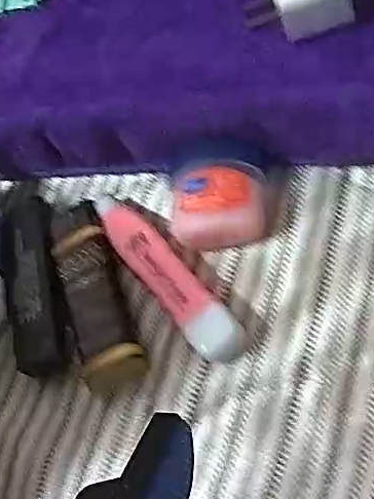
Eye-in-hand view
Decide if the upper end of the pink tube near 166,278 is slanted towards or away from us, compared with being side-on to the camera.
away from us
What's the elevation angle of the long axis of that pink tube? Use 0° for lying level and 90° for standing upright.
0°
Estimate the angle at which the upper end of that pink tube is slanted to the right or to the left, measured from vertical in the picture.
40° to the left
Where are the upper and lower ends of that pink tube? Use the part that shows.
100,197 and 234,358
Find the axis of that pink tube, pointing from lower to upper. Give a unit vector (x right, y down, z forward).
(-0.52, -0.57, 0.63)
